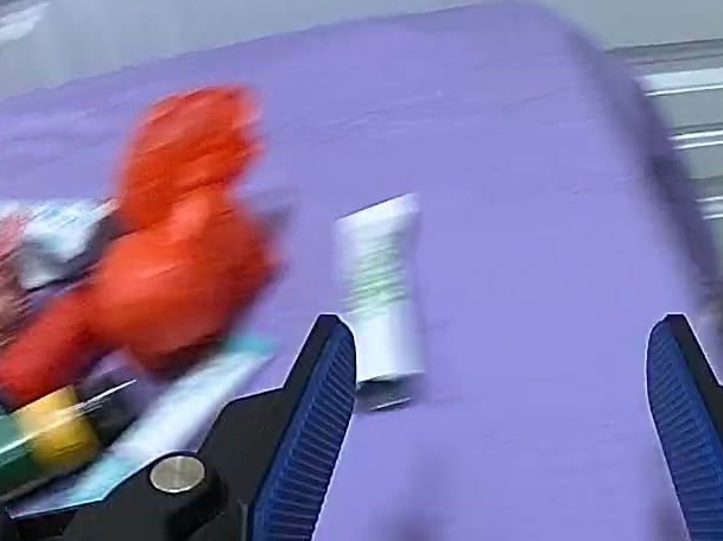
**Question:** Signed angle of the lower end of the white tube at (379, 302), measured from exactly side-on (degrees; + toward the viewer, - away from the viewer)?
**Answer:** 56

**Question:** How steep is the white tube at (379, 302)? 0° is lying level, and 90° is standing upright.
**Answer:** 4°

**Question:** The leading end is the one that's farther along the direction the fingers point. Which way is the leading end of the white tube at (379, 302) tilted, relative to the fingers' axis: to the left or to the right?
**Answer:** to the left

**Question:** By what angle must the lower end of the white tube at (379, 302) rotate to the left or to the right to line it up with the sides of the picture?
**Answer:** turn it 6° to the left

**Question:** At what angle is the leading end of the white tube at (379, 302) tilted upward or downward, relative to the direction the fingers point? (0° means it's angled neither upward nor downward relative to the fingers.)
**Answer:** 10° upward

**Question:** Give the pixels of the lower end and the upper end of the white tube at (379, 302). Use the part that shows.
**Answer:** (390, 407) and (369, 196)

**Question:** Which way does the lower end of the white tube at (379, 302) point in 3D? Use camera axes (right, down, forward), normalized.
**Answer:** x=0.03, y=0.55, z=-0.84

